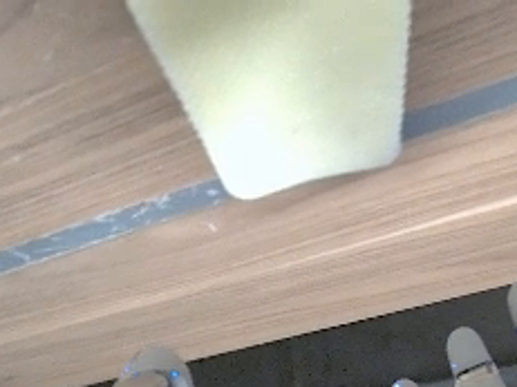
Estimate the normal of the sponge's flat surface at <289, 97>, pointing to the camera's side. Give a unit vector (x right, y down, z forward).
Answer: [0.09, 0.83, -0.55]
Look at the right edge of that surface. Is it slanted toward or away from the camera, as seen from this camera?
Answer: Away
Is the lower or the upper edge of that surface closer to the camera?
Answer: Upper
